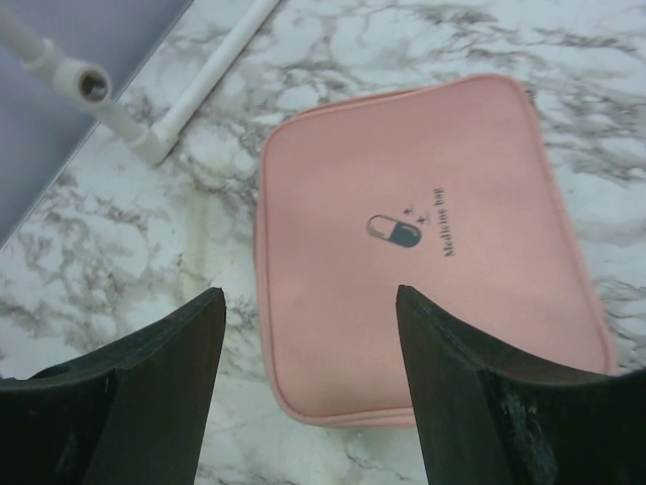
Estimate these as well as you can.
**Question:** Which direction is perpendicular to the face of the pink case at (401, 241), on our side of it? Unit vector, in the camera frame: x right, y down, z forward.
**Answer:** [-0.22, -0.35, -0.91]

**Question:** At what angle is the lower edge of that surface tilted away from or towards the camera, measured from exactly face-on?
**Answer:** 21 deg towards

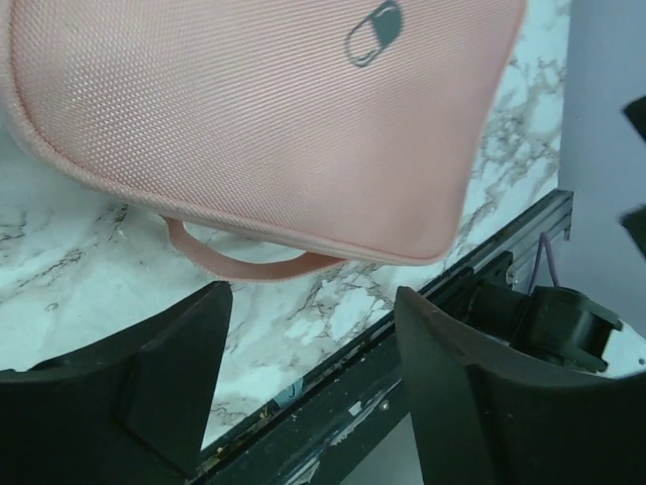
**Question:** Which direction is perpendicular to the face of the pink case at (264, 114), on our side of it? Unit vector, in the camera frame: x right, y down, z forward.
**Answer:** [0.63, 0.23, -0.74]

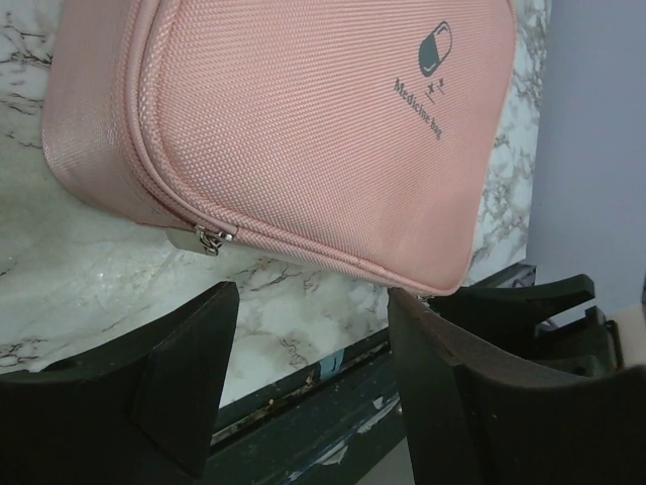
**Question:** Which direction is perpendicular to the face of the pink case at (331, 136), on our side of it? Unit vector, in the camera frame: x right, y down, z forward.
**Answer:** [0.71, 0.19, -0.67]

